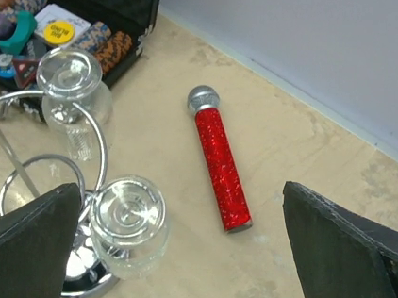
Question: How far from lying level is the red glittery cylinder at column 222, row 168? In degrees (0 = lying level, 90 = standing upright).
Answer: 1°

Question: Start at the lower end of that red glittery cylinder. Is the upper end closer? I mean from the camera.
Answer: no

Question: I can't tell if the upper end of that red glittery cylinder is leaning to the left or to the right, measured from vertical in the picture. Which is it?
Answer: left

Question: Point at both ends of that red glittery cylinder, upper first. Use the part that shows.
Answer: column 204, row 109 and column 240, row 230

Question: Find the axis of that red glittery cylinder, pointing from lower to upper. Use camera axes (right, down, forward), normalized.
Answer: [-0.24, -0.87, 0.43]

